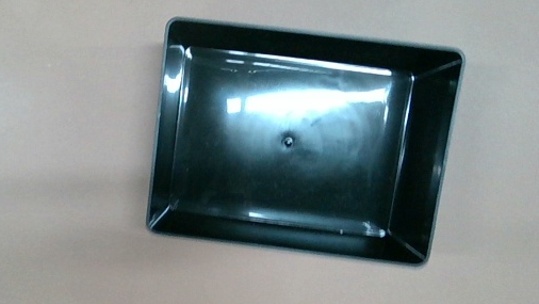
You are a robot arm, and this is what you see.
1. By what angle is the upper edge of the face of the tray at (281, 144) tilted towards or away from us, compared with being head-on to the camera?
Towards by 2 degrees.
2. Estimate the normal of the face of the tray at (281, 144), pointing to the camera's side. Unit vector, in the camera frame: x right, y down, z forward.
[0.08, 0.05, -1.00]
